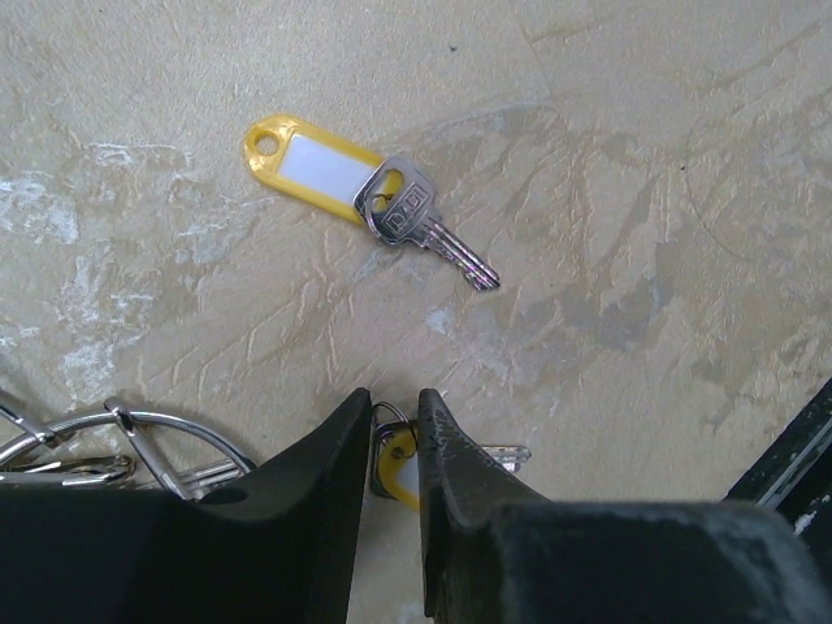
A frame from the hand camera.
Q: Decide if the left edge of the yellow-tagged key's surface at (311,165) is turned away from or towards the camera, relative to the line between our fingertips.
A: Towards the camera.
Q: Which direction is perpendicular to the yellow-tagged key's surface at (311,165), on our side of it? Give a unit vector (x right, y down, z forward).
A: [0.24, -0.06, -0.97]
